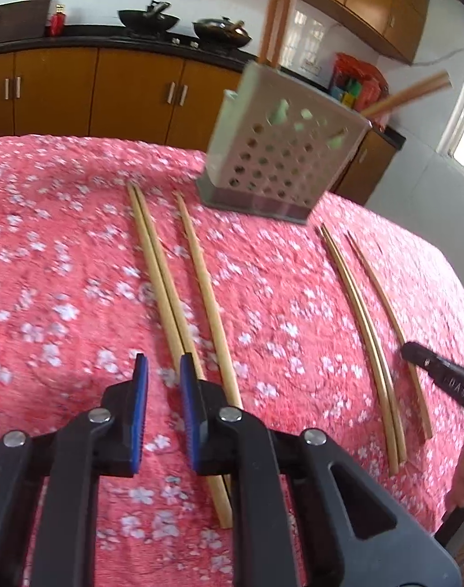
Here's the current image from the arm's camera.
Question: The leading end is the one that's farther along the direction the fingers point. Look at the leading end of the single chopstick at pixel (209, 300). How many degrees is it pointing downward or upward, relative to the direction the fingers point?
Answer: 37° upward.

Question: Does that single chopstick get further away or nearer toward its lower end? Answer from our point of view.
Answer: Nearer.

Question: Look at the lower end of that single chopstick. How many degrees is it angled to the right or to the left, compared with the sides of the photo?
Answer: 15° to the right.

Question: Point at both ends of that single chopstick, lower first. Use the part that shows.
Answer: (235, 408) and (178, 193)

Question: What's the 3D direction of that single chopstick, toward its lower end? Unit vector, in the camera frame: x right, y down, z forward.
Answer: [0.26, 0.79, -0.56]

